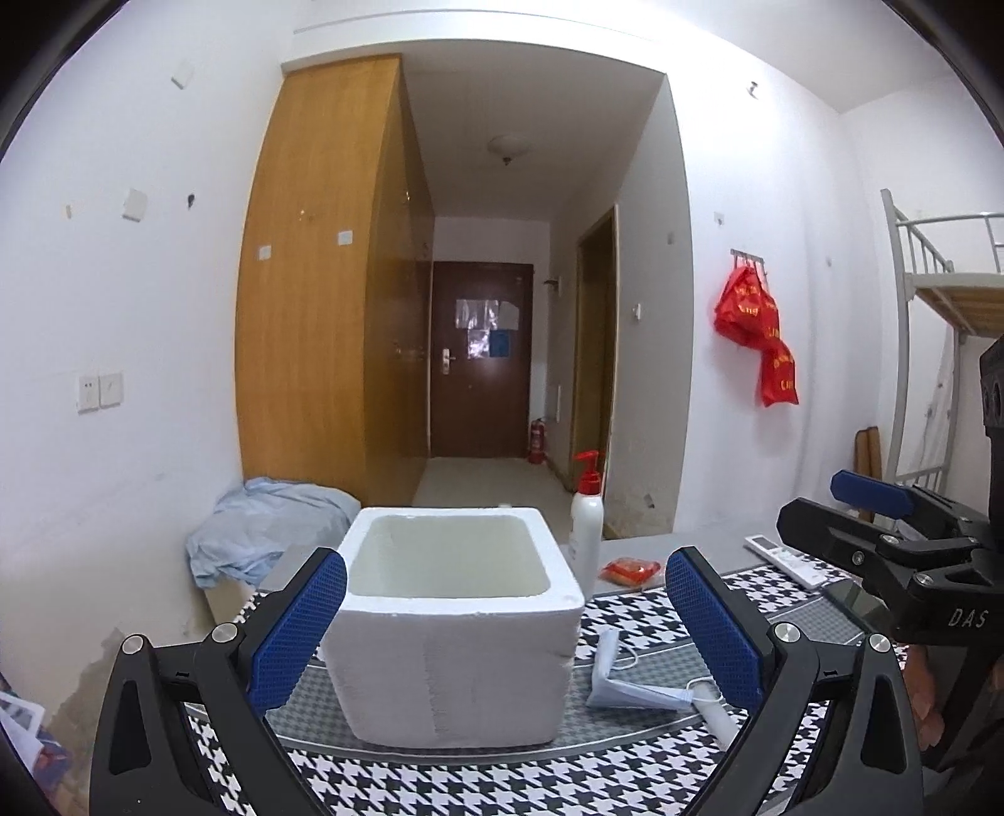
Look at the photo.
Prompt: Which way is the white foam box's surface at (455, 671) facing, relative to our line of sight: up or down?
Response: down

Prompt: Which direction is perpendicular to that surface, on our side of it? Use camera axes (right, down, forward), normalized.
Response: (0.12, 0.13, -0.98)

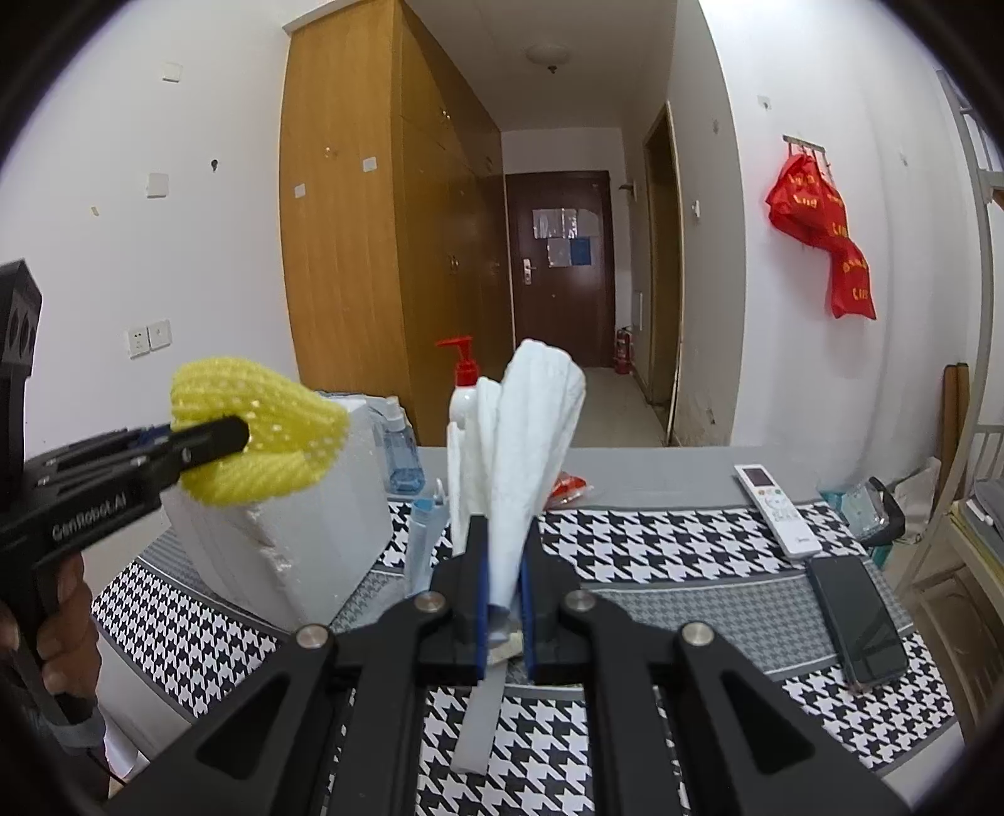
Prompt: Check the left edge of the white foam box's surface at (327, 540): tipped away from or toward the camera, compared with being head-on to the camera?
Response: toward

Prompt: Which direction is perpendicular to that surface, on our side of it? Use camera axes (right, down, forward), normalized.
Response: (0.97, 0.02, -0.22)

